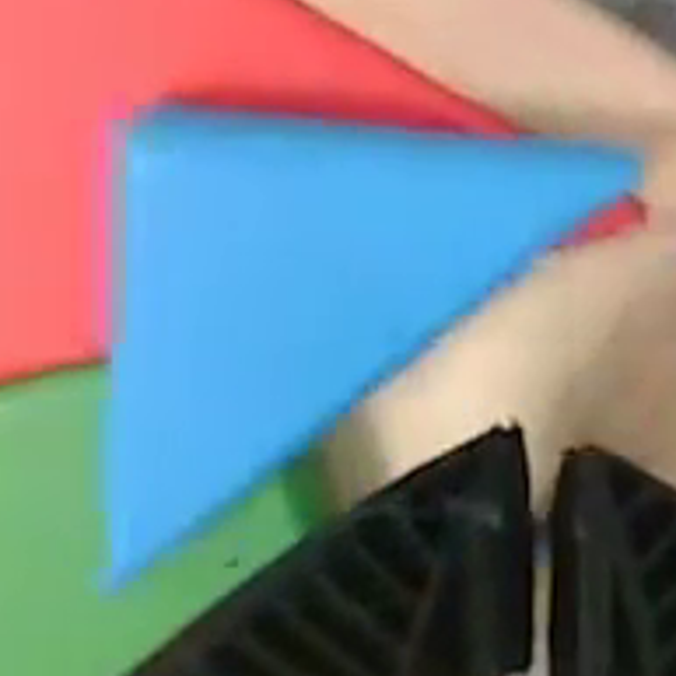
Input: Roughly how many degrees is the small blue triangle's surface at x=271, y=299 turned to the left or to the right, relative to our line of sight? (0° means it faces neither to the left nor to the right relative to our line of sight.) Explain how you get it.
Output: Normal (right, down, forward): (-0.10, 0.43, -0.90)
Result: 8° to the left
